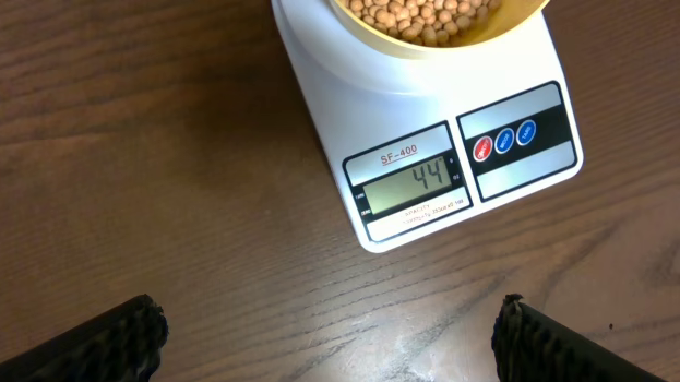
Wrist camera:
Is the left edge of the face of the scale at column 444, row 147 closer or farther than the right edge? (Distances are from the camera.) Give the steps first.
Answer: Normal (right, down, forward): [0.11, 0.10, -0.99]
Result: closer
